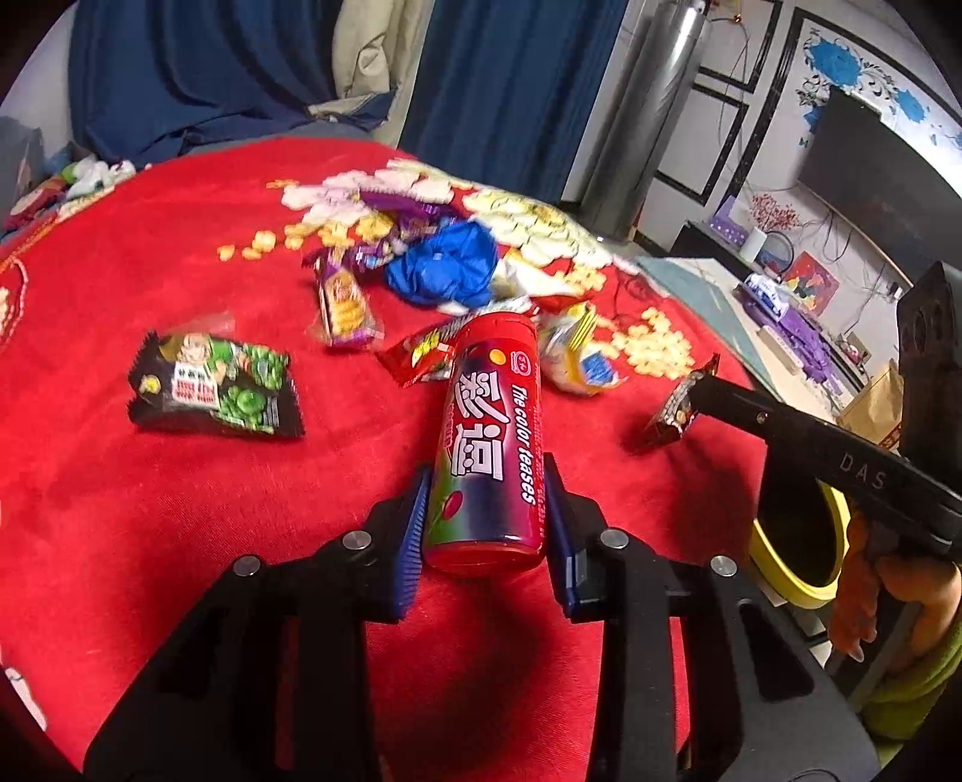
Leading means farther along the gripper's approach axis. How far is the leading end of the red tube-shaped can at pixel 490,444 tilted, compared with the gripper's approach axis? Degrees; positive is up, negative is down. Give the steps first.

Ends: upper 499,311; lower 479,576
Axis, lower to upper (right, down, forward): (0.08, -0.74, 0.67)
Fingers: (-0.01, -0.28, 0.96)
Result: 32

